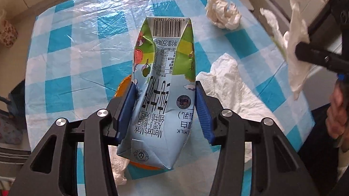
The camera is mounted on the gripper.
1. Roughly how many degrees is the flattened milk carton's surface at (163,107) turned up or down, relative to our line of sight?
9° up
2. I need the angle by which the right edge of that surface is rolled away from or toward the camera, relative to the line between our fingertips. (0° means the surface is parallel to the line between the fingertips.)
3° toward the camera
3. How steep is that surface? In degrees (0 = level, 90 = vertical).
5°
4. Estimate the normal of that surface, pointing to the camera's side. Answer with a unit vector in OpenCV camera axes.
(0.03, -0.22, -0.97)
